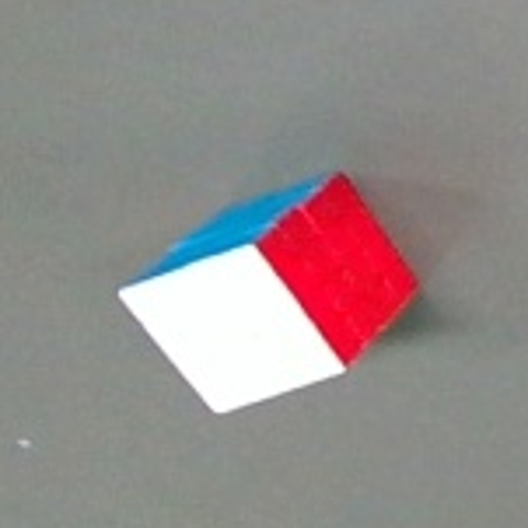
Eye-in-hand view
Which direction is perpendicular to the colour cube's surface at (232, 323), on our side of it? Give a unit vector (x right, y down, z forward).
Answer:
(-0.42, 0.44, -0.79)
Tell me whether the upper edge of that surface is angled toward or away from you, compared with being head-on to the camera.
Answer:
toward me
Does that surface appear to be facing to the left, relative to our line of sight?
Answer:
yes
